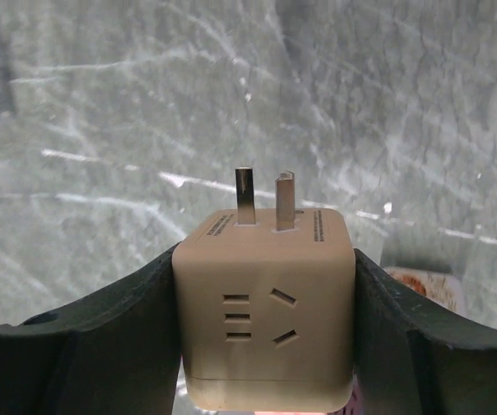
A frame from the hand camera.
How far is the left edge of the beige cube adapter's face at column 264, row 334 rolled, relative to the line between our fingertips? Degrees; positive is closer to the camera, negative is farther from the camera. -4
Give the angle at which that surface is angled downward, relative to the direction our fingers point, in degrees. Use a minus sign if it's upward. -37
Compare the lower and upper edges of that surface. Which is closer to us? The upper edge
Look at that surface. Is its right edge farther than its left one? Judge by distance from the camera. No
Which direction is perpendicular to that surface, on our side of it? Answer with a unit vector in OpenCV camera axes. (-0.17, 0.23, -0.96)
